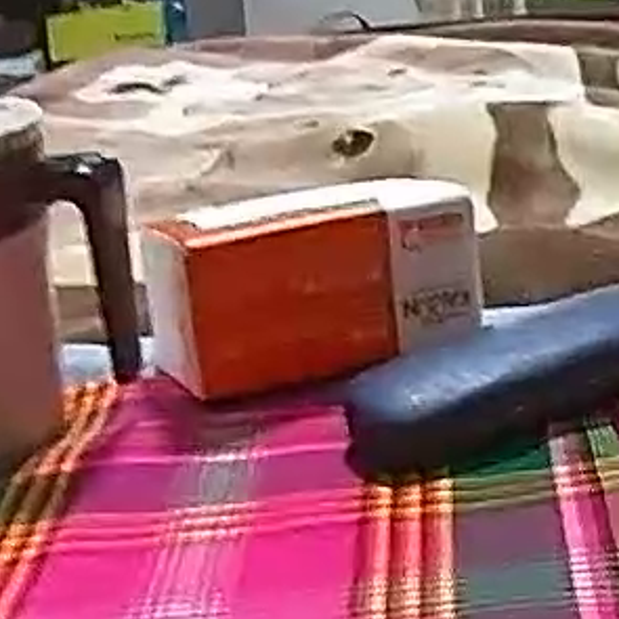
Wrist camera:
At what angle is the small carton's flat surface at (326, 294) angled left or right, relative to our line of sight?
19° right

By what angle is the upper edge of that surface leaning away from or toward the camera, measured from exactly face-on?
8° toward

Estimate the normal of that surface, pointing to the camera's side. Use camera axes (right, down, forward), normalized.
(0.31, 0.14, -0.94)

